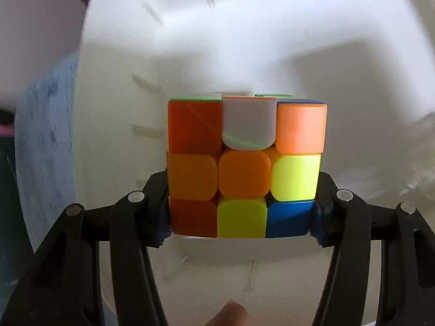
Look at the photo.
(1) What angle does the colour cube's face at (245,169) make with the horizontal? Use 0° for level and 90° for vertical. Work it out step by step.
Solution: Normal (right, down, forward): x=-0.09, y=0.32, z=-0.94
Up: x=-0.25, y=0.00, z=-0.97
Result: 21 degrees
